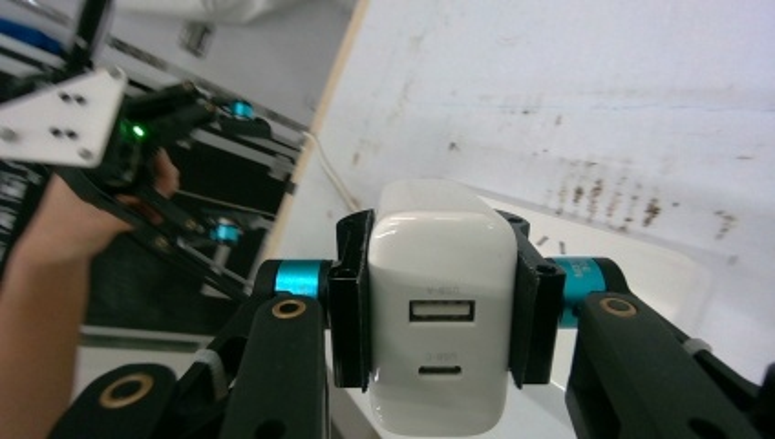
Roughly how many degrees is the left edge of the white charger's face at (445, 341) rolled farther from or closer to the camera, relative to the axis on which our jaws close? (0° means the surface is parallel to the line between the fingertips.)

1° farther.

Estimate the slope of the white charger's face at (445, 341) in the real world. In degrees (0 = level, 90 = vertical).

58°.

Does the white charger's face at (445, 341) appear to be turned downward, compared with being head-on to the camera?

Yep.

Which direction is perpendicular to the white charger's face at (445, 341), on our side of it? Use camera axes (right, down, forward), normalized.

x=-0.01, y=0.21, z=-0.98

